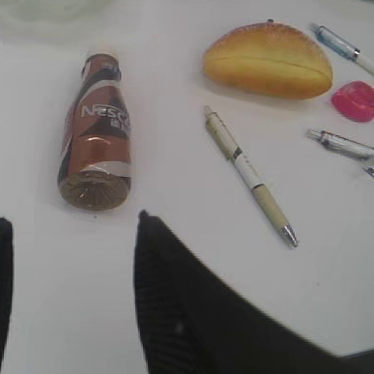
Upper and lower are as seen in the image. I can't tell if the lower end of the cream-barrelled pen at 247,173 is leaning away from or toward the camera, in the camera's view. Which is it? toward
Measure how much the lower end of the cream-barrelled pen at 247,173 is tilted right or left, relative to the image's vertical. 34° right
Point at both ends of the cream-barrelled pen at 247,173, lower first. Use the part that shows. 296,246 and 203,107
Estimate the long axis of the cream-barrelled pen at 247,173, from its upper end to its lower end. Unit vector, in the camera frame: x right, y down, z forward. (0.44, 0.81, -0.40)
